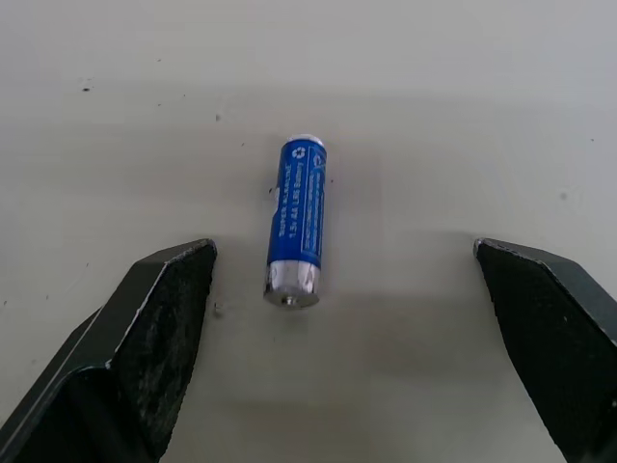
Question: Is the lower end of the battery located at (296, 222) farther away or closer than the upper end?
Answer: closer

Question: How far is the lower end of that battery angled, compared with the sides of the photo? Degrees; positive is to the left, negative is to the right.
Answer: 4

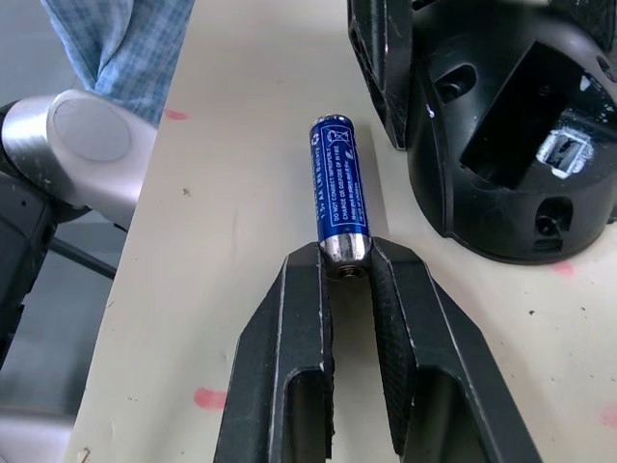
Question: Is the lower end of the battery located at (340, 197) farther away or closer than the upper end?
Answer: closer

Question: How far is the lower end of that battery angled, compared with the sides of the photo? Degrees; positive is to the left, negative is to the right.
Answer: -7

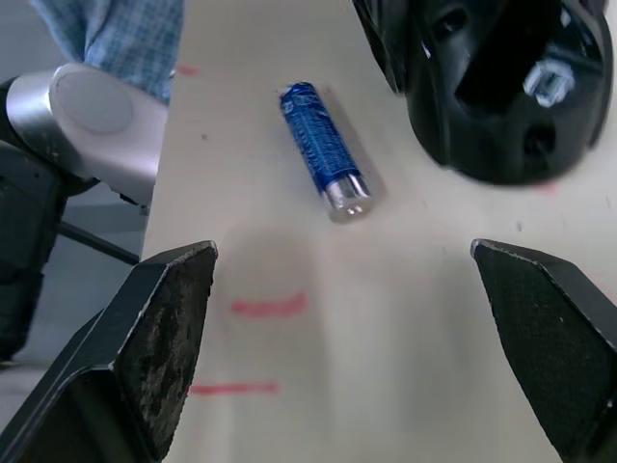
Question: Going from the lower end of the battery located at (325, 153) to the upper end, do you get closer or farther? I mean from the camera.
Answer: farther

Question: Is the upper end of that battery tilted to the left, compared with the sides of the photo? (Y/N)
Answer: Y

